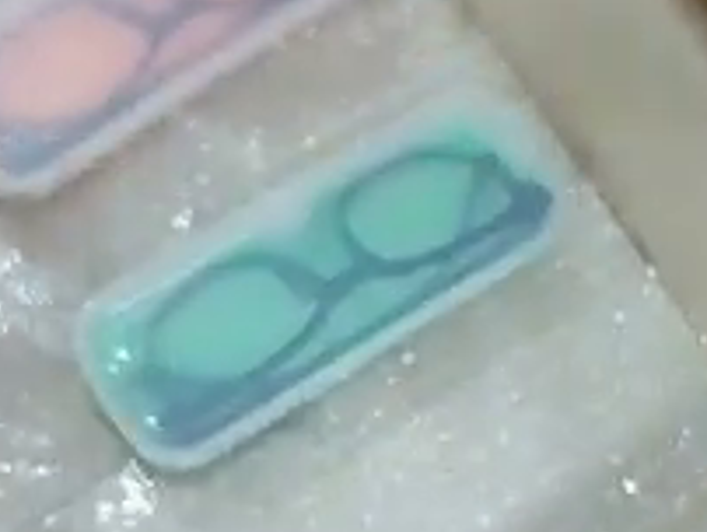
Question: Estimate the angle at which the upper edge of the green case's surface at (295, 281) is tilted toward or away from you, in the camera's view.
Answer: 22 deg away

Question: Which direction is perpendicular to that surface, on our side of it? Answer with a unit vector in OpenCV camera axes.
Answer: [0.00, -0.38, -0.92]

